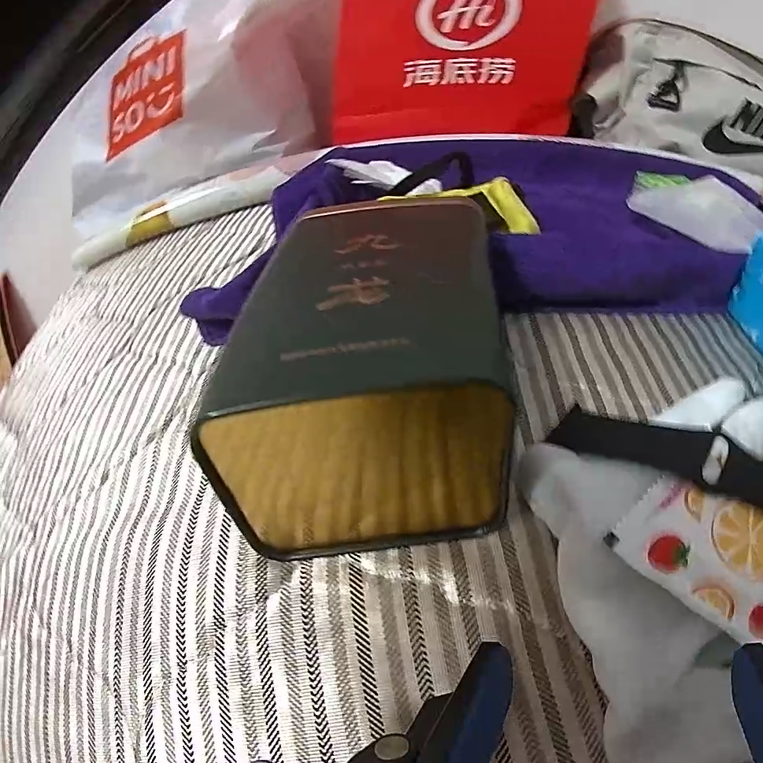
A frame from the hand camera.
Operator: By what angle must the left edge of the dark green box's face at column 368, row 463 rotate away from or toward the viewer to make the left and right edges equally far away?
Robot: Turn it 2° toward the viewer
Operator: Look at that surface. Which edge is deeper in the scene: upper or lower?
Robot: The lower edge
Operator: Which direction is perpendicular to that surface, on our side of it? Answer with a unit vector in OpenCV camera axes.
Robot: x=-0.03, y=0.65, z=-0.76
